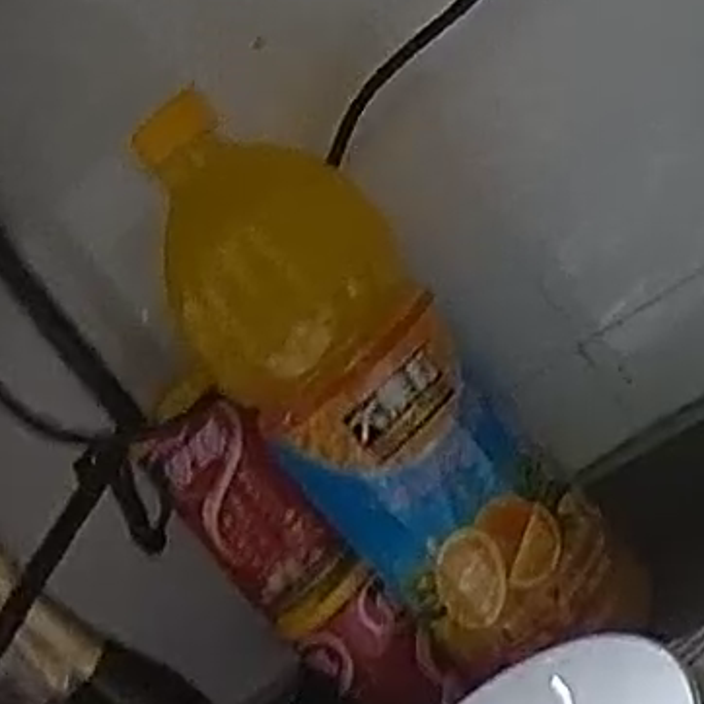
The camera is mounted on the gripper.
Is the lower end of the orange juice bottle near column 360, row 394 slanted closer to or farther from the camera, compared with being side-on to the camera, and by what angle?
7° farther from the camera
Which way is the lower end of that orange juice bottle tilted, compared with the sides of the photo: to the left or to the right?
to the right
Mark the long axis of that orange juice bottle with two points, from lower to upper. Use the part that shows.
column 587, row 673 and column 157, row 106
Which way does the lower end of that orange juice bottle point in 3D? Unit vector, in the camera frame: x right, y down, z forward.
[0.63, 0.77, 0.09]
